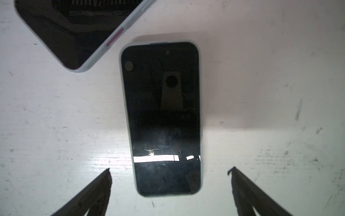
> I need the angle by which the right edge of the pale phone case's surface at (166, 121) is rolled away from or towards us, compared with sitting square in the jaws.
2° away
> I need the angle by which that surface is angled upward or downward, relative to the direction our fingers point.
16° up
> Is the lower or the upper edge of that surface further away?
lower
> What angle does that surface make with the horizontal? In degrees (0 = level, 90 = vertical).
1°
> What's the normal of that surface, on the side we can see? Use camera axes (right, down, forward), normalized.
[0.04, 0.20, -0.98]
